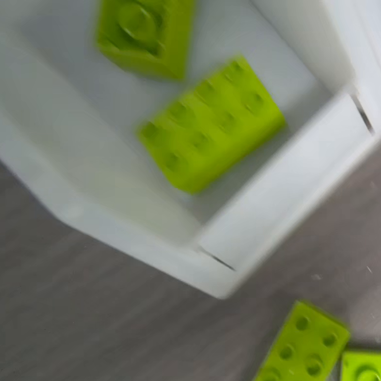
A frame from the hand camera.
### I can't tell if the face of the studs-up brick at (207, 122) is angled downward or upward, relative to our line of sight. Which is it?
up

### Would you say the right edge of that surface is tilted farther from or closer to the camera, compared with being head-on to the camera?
closer

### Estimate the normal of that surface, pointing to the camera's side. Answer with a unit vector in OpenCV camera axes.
[-0.36, -0.13, -0.92]

